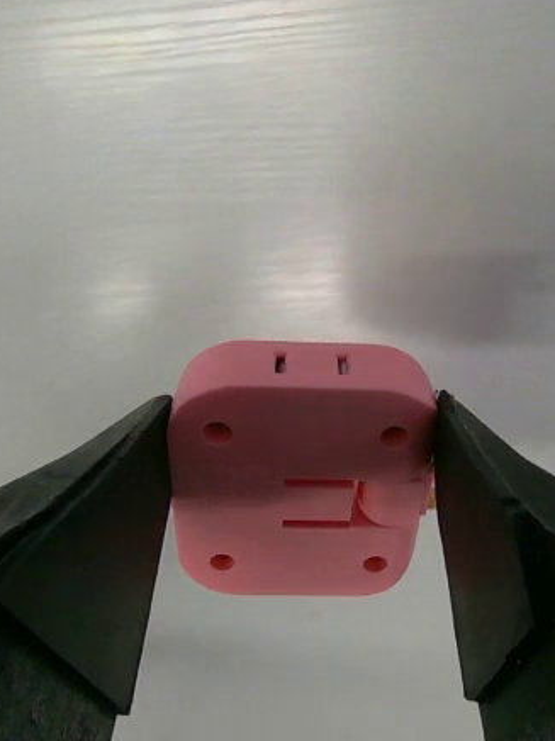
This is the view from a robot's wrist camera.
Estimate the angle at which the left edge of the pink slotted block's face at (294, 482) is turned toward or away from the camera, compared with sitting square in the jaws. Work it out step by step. Normal (right, down, forward): (-0.02, 0.58, -0.81)
Line between the fingertips: (1.00, 0.00, -0.09)
Result: 3 deg toward
